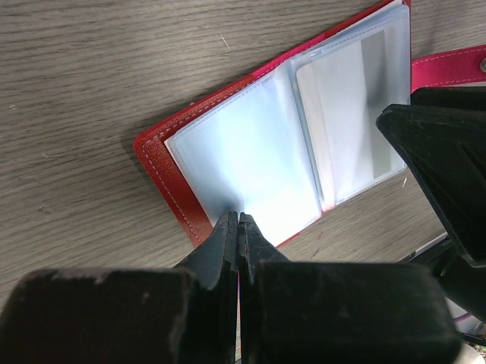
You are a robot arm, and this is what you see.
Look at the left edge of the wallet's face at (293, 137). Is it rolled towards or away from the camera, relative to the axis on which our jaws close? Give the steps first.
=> Normal (right, down, forward): x=0.42, y=0.38, z=-0.83
Line between the fingertips: x=1.00, y=0.00, z=0.01
Result: Towards the camera
